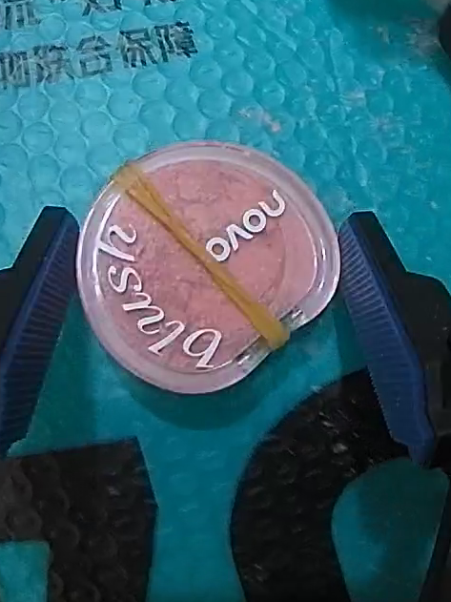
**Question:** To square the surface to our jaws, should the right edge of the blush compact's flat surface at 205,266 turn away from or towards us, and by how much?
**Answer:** turn it 10° towards us

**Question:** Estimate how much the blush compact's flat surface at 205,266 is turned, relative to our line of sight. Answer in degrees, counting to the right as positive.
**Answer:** 11

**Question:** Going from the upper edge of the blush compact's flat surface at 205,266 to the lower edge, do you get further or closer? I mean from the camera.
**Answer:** closer

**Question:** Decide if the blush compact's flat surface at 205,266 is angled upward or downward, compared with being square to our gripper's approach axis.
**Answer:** up

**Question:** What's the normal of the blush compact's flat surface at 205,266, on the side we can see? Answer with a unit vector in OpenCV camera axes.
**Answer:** (0.22, -0.10, -0.97)

